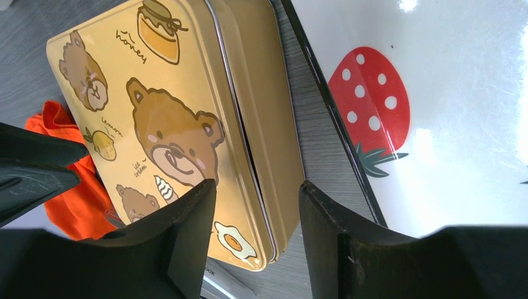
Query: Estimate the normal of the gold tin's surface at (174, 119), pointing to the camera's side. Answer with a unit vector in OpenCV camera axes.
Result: (-0.49, 0.44, -0.75)
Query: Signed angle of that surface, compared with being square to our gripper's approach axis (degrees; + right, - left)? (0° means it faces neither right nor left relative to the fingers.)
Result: -32
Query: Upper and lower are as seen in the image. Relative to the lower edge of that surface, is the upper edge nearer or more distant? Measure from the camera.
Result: Nearer
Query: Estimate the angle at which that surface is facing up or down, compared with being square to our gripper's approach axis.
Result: 19 deg up
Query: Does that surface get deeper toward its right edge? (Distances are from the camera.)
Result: No
